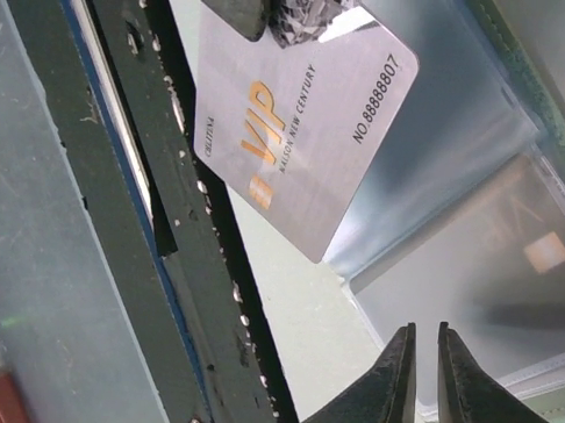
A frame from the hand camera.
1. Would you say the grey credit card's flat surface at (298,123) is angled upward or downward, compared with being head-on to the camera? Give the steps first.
Normal (right, down, forward): x=-0.70, y=0.51, z=-0.50
Result: Down.
